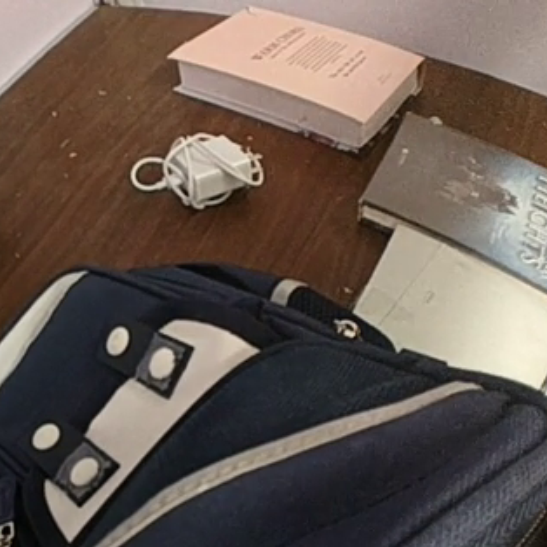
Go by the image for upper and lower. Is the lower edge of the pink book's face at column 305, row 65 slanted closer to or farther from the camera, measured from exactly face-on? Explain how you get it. Normal (right, down, forward): [0.04, -0.65, -0.76]
Result: Closer.
